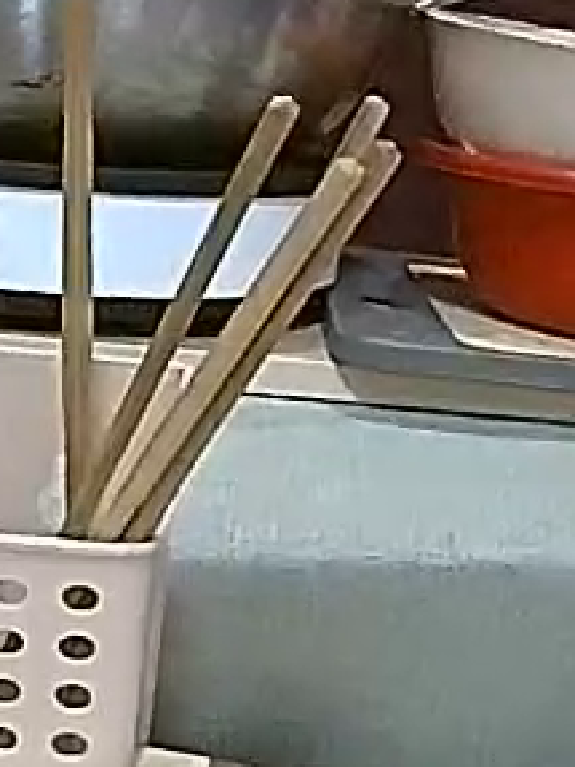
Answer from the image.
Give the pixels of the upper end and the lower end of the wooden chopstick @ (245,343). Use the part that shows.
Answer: (382,145) and (106,541)
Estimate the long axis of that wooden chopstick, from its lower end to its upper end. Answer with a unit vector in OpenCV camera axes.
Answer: x=0.49, y=-0.66, z=-0.56
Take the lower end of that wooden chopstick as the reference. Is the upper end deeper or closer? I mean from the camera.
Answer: Closer
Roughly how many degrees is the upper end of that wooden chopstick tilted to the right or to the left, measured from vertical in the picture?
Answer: To the right by 35°
